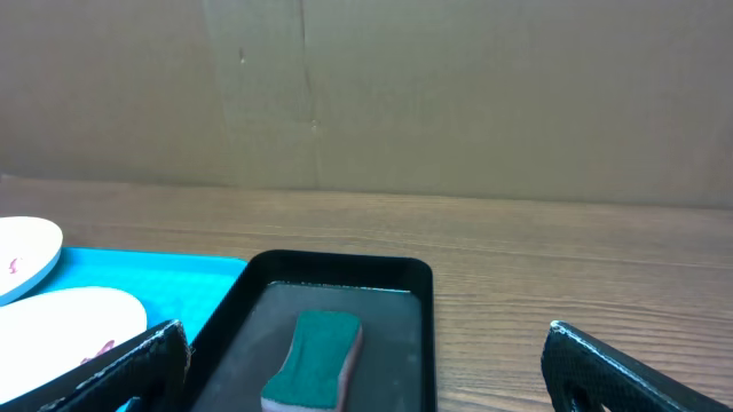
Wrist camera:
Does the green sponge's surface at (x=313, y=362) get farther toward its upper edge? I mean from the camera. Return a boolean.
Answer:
true
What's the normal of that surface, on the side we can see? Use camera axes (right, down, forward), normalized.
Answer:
x=0.01, y=-0.90, z=-0.43
